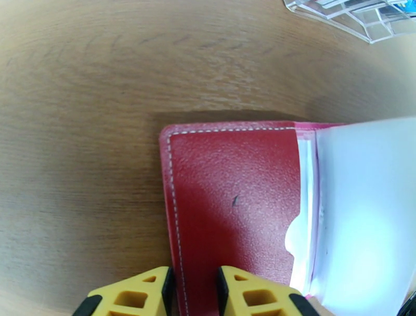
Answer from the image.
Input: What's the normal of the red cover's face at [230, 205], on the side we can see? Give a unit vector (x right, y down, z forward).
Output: [0.17, 0.00, -0.99]
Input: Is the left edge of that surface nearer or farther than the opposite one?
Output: nearer
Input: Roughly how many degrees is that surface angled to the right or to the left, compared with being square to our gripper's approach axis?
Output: 8° right
